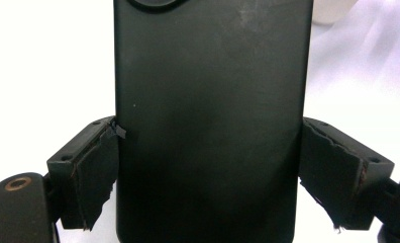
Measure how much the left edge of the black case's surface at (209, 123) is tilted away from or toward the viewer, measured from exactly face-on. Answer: toward by 3 degrees
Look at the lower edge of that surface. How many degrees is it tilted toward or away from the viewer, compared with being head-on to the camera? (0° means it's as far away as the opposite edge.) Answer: away by 6 degrees
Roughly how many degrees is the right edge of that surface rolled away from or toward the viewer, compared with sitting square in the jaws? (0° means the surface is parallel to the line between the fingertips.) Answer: toward by 3 degrees
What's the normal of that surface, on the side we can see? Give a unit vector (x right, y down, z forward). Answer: (0.02, 0.09, -1.00)
